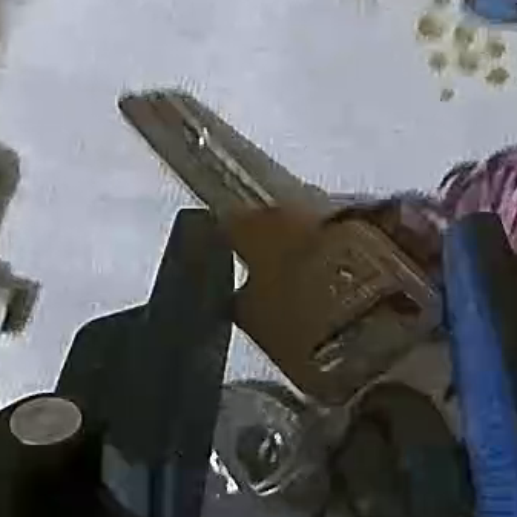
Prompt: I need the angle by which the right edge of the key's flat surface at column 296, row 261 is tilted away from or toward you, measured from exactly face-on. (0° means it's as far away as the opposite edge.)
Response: 2 deg toward me.

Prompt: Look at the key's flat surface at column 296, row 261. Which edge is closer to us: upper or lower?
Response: The lower edge.

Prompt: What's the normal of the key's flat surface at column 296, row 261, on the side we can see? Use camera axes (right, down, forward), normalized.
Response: (-0.06, -0.32, -0.95)

